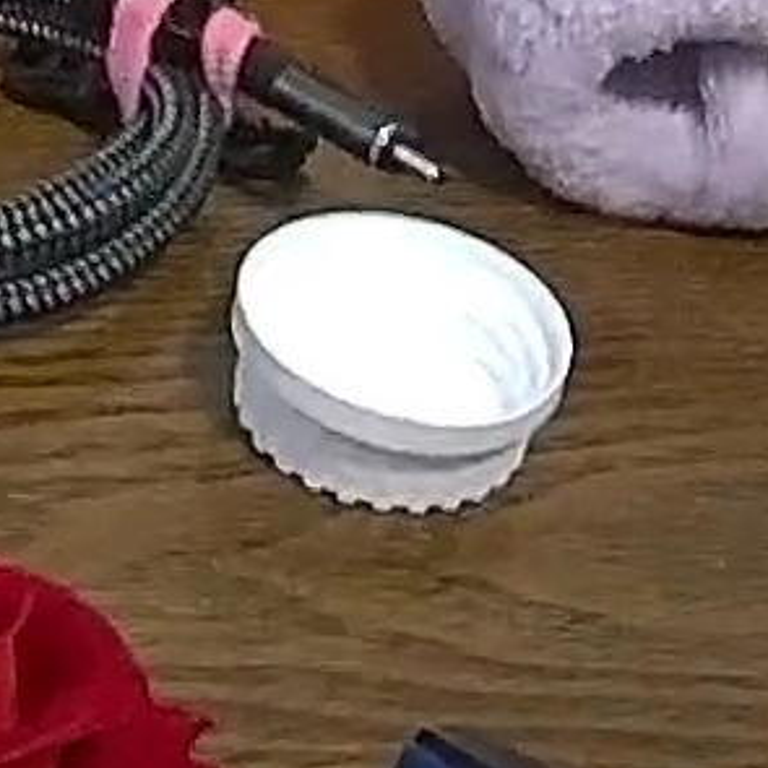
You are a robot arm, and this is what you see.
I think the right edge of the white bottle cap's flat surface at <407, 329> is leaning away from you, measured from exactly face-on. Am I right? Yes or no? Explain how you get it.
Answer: Normal (right, down, forward): (0.24, -0.74, -0.63)
Result: Yes
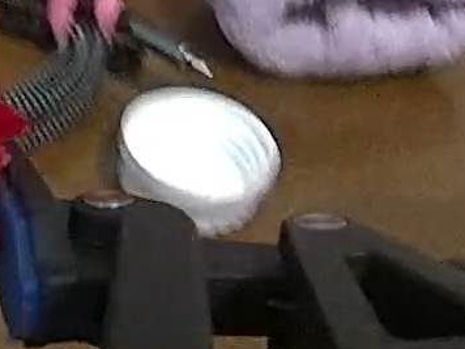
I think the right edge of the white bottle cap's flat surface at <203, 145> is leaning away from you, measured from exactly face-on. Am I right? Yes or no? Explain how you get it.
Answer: Normal (right, down, forward): (0.28, -0.69, -0.67)
Result: Yes
